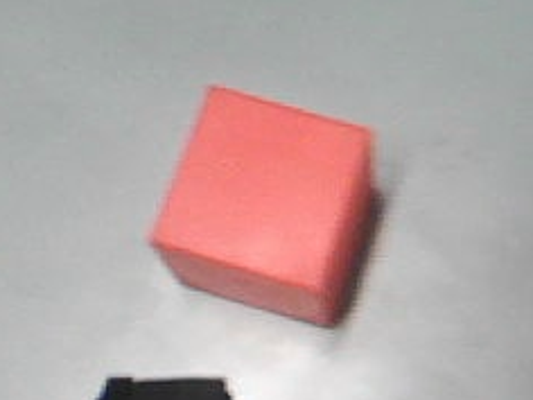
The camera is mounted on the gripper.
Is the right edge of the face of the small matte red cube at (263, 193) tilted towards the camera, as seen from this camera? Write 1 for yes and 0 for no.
1
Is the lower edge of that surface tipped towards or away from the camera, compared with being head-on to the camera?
Towards the camera
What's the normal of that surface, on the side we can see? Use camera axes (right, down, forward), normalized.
x=-0.13, y=-0.30, z=-0.95
